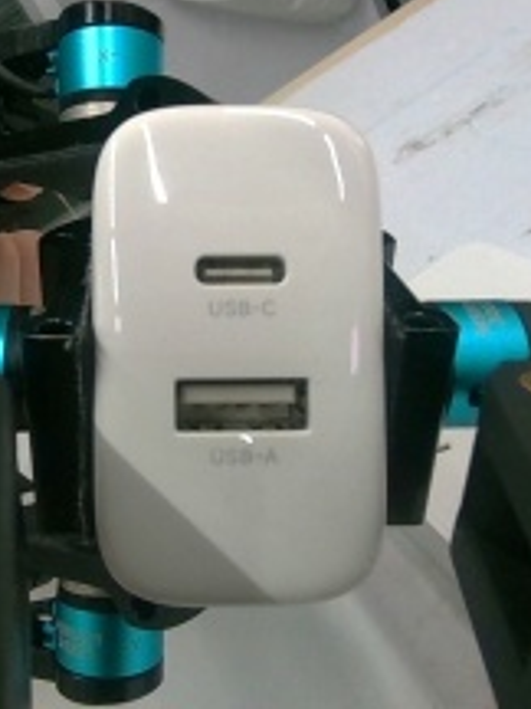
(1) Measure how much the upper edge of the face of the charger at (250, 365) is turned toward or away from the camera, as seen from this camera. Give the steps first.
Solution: Normal (right, down, forward): (0.20, 0.06, -0.98)
Result: 4 deg toward the camera
